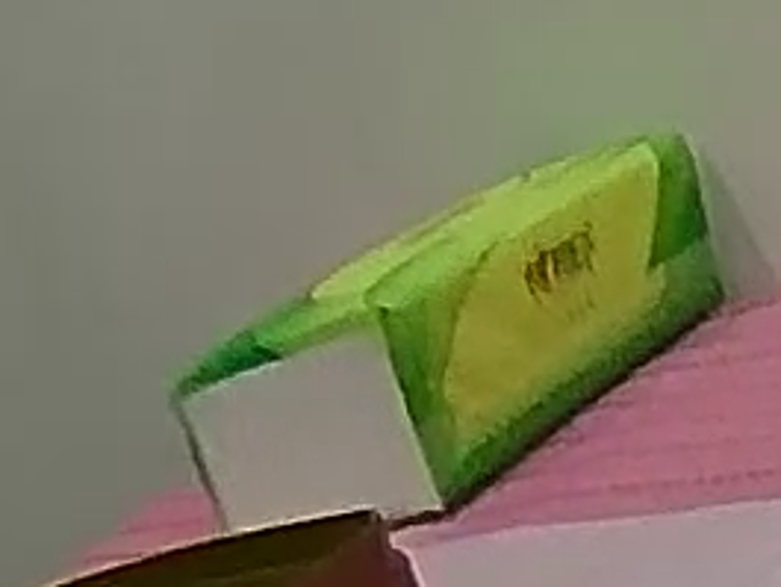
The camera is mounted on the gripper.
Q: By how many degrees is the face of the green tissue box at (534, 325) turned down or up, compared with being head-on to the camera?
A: 13° up
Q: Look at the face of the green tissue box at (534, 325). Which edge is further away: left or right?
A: Right
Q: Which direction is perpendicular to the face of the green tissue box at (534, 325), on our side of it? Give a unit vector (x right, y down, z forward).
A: x=0.65, y=-0.19, z=-0.74
